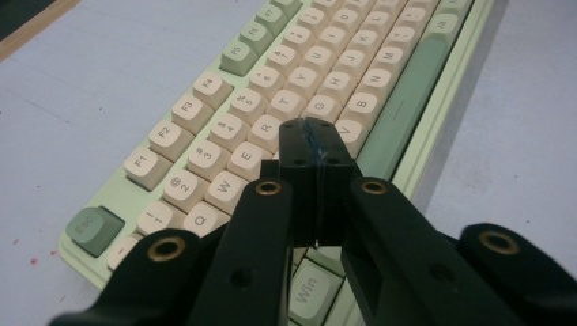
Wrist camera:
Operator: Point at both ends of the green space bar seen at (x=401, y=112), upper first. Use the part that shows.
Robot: (x=439, y=38) and (x=368, y=176)
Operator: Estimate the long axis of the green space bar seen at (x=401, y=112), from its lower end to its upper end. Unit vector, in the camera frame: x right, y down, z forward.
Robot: [0.51, -0.79, 0.35]
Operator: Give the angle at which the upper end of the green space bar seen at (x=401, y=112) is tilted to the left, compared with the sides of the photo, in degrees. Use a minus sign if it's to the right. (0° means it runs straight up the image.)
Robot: -27
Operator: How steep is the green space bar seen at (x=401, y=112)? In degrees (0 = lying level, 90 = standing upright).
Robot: 0°
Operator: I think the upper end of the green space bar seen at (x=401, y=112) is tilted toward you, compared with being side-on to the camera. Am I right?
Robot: Nope
